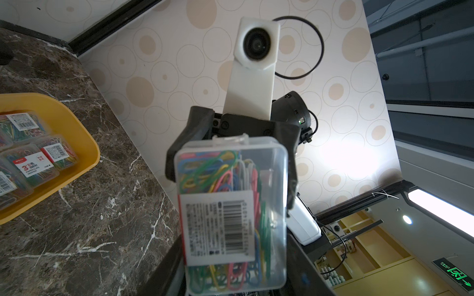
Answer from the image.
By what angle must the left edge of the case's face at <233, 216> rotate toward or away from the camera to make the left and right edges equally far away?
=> Turn it 2° away from the camera
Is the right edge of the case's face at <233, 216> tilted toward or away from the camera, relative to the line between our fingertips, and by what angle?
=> 2° away
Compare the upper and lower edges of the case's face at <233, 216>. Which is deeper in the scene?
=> Lower
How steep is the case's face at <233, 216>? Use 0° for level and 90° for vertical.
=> 84°
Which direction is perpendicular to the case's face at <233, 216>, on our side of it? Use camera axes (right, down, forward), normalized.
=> (0.05, 0.09, -0.99)
